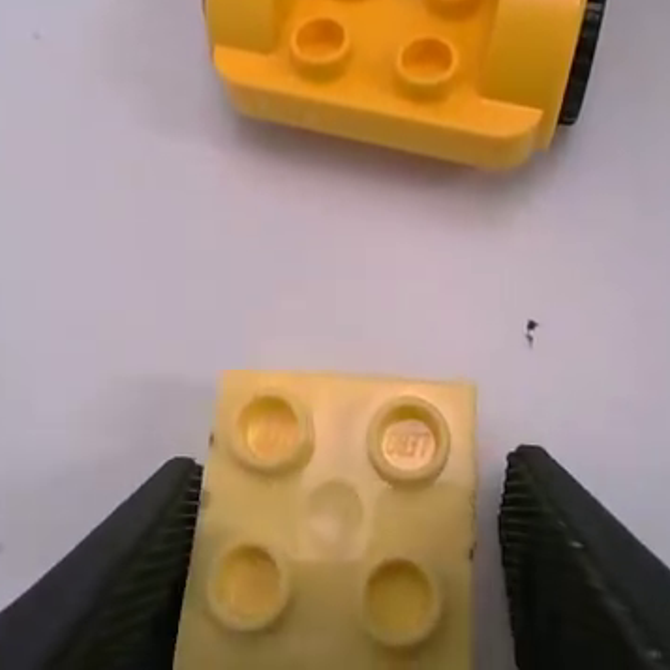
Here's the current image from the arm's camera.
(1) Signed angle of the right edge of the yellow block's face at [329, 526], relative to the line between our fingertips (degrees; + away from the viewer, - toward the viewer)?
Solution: -4
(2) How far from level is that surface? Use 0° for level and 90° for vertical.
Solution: 1°
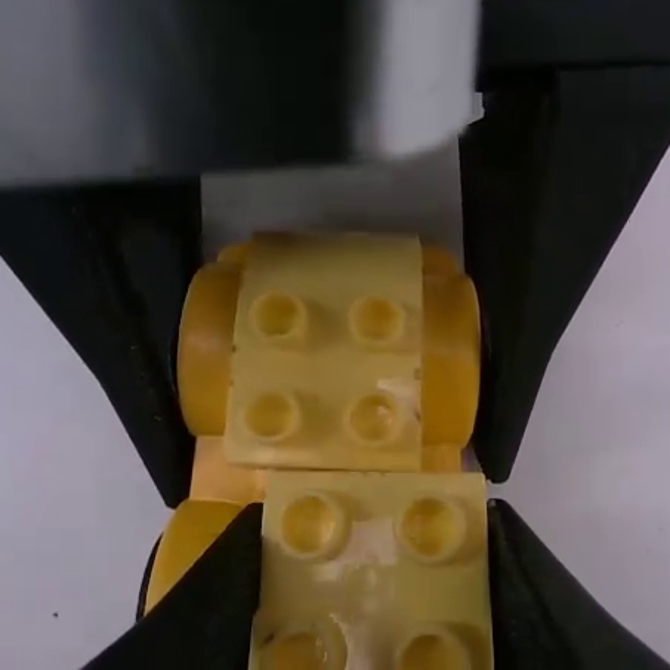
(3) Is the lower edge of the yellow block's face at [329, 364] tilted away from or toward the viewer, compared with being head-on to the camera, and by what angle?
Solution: 10° toward the viewer
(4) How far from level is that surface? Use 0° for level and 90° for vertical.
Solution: 3°
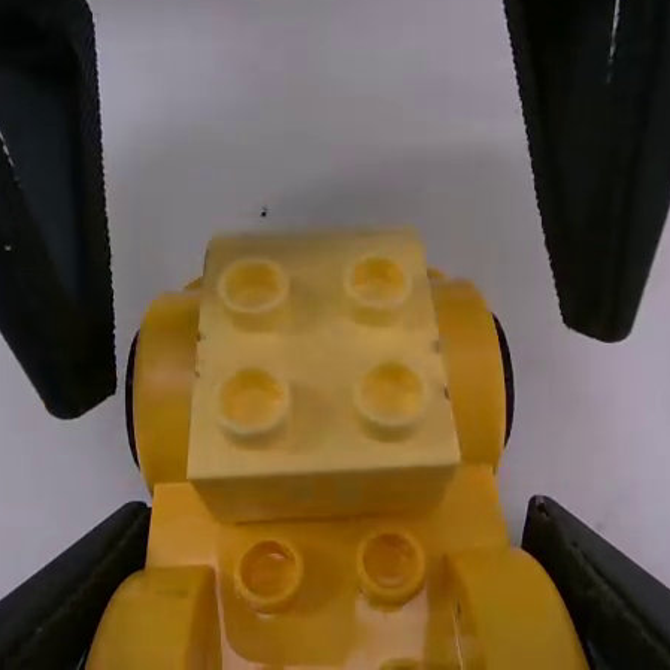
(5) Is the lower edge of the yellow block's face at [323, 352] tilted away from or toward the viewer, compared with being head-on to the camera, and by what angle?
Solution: 29° toward the viewer
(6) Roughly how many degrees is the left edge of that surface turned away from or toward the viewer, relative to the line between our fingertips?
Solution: 1° toward the viewer
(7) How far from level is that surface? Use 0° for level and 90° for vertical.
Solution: 3°
